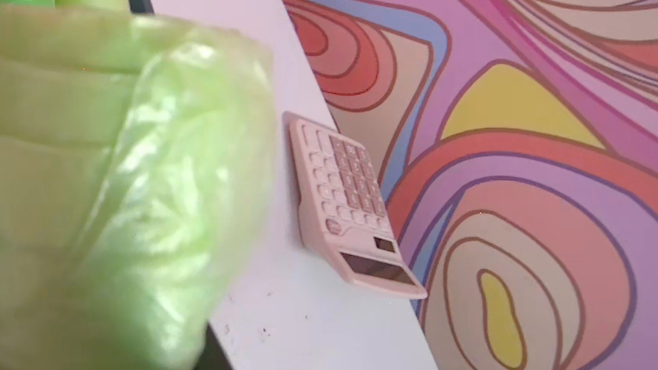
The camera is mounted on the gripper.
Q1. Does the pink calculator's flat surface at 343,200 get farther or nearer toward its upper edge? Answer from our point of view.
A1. Farther

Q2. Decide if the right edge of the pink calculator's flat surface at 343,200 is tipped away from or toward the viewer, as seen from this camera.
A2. Away

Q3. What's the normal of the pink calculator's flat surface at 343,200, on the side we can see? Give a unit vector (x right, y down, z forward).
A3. x=0.81, y=-0.32, z=-0.48

